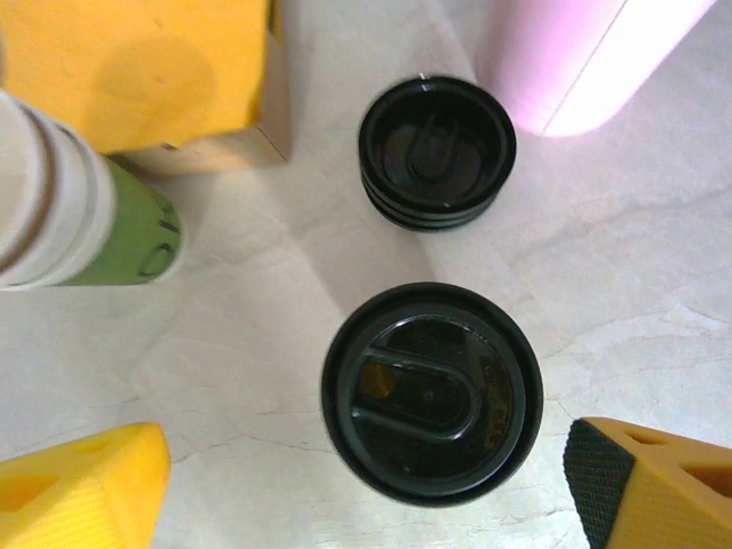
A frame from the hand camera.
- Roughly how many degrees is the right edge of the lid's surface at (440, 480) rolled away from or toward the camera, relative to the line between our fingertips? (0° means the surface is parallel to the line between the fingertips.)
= toward the camera by 5 deg
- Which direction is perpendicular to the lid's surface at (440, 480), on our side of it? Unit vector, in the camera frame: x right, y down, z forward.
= (-0.09, -0.11, -0.99)
